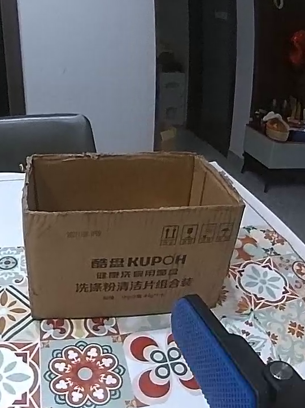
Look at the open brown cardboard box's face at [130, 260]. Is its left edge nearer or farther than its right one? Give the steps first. Normal (right, down, forward): [0.24, 0.51, -0.83]
Result: nearer
